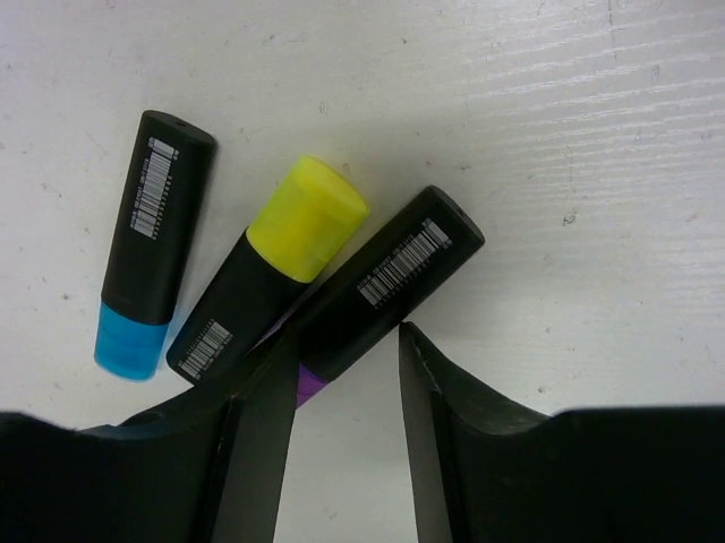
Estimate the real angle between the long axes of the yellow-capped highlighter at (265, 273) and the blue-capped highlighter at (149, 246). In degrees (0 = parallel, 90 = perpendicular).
16 deg.
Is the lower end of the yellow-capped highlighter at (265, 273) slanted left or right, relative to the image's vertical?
Left.
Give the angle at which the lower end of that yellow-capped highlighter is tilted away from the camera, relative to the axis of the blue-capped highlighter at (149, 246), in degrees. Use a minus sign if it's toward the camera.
5
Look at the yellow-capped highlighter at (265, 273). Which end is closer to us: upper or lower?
Upper.
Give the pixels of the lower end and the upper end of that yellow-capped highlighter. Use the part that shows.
(182, 376) and (343, 177)
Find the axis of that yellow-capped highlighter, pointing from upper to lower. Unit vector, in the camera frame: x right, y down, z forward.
x=-0.61, y=0.63, z=0.47
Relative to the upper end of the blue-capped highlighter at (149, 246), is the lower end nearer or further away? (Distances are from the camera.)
Further away.
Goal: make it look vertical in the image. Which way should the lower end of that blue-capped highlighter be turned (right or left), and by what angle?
Turn it 12 deg right.
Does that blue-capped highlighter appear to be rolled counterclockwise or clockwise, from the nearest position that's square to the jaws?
Clockwise.
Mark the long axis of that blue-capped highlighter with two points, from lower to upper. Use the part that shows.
(121, 378) and (178, 117)
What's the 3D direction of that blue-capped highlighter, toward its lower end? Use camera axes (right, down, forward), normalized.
x=-0.40, y=0.81, z=0.44
